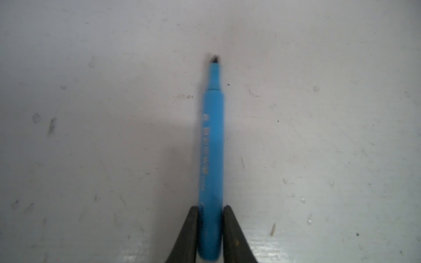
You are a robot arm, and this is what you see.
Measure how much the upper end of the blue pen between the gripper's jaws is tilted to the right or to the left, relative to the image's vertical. 1° right
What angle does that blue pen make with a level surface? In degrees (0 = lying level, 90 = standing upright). 4°
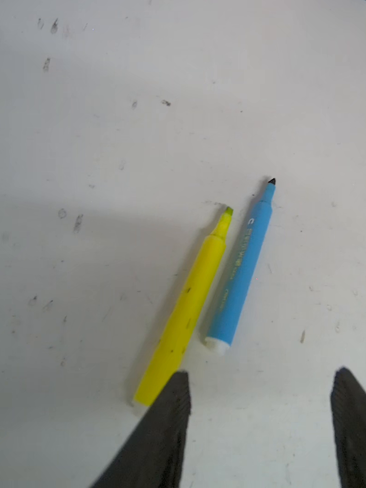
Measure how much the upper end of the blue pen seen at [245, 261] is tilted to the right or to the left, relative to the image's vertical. 18° right
